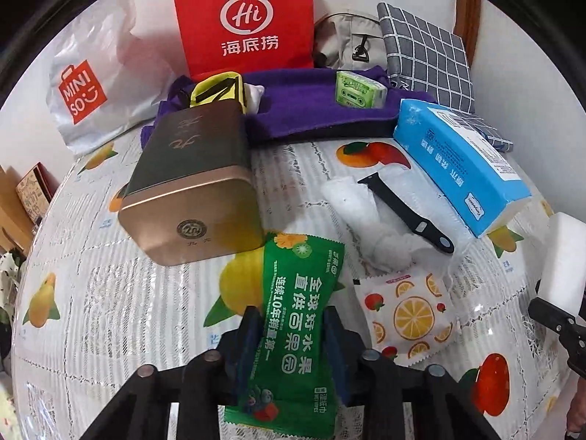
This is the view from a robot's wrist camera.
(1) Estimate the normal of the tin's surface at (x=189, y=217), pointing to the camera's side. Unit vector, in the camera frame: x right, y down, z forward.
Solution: x=0.25, y=0.72, z=-0.64
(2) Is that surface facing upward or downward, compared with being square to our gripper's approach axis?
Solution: Down.
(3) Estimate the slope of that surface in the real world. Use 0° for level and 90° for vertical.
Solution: 87°.
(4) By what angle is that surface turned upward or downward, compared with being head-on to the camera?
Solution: Down by 45°.
